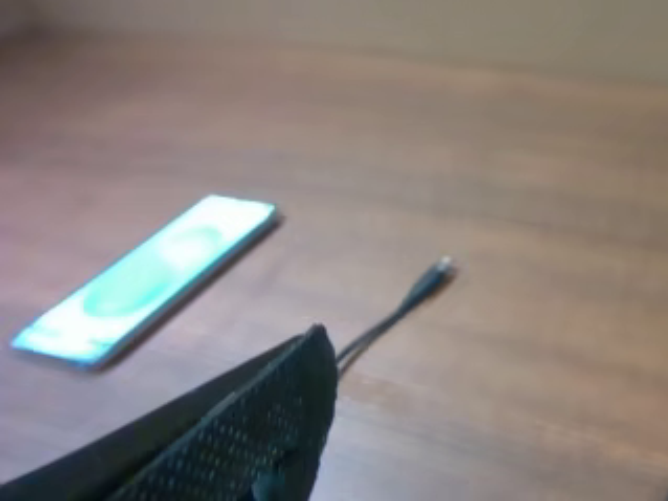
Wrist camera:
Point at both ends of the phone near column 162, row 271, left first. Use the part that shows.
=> column 39, row 366 and column 262, row 192
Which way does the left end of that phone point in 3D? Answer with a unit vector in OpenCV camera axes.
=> [-0.56, 0.61, -0.56]
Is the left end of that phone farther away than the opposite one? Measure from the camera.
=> Nope.
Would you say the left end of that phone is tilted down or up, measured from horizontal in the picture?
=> Down.
